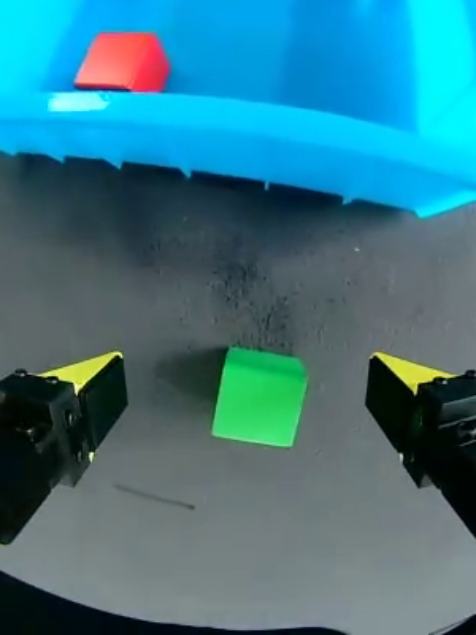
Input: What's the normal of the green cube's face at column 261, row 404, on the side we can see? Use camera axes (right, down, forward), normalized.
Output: x=-0.02, y=0.12, z=-0.99
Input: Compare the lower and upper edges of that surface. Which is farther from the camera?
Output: Lower
